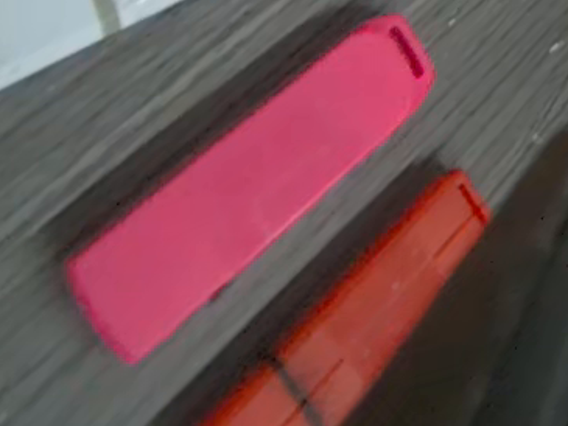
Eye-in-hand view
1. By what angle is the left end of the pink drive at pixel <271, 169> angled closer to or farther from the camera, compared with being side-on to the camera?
closer to the camera by 13 deg
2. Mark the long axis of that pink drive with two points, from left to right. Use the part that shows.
<90, 323> and <419, 43>
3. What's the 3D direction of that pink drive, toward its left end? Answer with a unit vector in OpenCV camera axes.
x=-0.77, y=0.60, z=-0.22
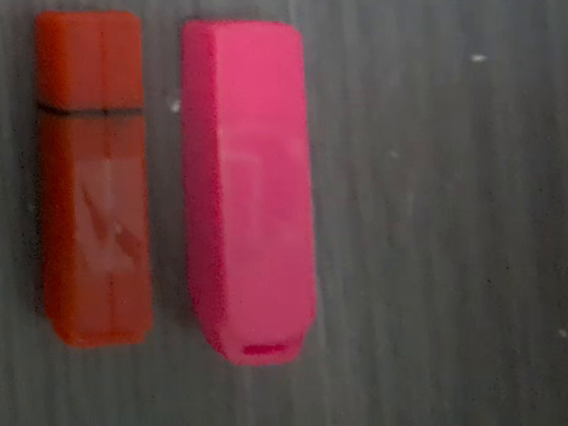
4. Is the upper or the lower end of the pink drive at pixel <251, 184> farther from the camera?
the lower end
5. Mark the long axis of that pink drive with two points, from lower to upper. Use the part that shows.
<254, 372> and <248, 19>
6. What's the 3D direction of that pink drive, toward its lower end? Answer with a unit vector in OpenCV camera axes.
x=-0.11, y=0.97, z=0.23
